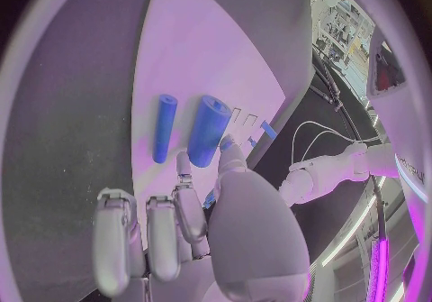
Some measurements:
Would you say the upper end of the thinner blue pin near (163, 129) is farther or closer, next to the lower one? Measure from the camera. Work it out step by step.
Ends: upper (169, 95); lower (159, 163)
Axis, lower to upper (right, down, forward): (0.40, -0.76, -0.51)
Result: Closer.

